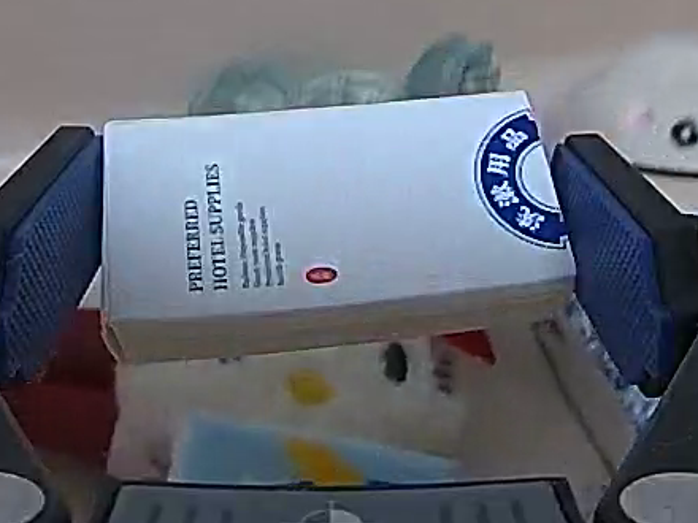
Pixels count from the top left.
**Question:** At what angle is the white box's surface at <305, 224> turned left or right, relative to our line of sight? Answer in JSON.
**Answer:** {"direction": "right", "degrees": 1}

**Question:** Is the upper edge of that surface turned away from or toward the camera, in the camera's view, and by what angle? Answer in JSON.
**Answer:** {"direction": "away", "degrees": 20}

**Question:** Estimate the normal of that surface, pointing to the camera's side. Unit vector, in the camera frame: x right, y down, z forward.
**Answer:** (0.05, -0.31, -0.95)

